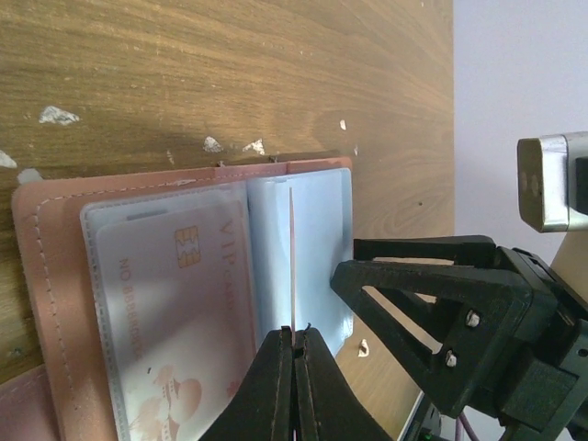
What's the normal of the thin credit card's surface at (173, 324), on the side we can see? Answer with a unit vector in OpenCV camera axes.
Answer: (0.85, 0.01, -0.53)
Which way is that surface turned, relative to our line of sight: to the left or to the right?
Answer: right
